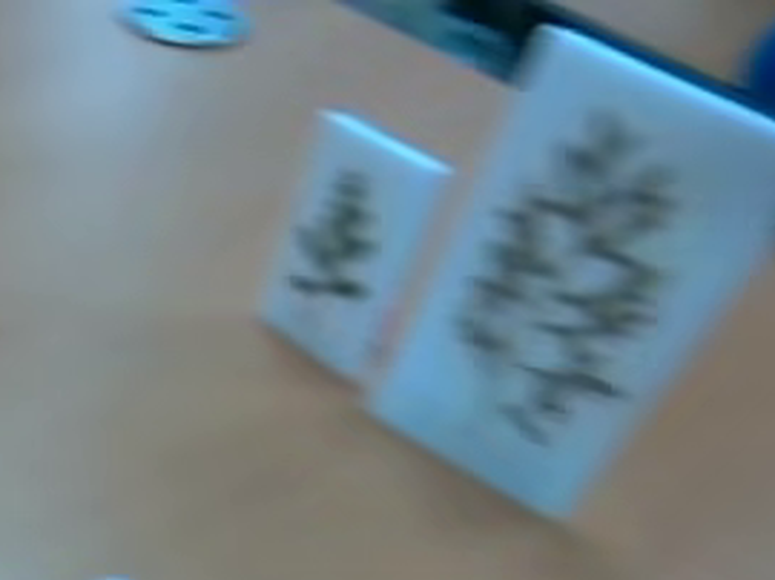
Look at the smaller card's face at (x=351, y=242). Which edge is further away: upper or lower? lower
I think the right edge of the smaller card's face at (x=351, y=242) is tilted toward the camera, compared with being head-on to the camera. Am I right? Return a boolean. true
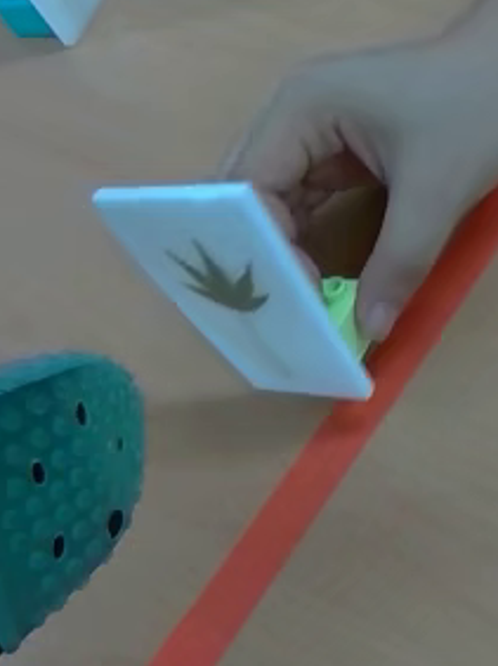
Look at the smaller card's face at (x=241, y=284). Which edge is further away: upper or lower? lower
